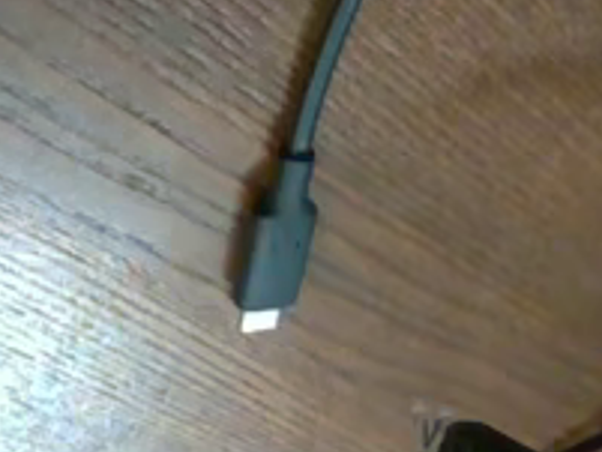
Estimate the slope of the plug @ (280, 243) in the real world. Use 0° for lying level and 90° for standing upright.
1°
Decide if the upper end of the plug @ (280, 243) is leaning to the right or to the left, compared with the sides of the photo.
right
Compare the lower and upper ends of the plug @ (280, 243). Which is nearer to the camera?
upper
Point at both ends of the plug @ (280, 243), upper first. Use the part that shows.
(302, 152) and (257, 335)
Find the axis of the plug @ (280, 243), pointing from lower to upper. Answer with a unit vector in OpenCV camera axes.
x=0.20, y=-0.78, z=-0.59
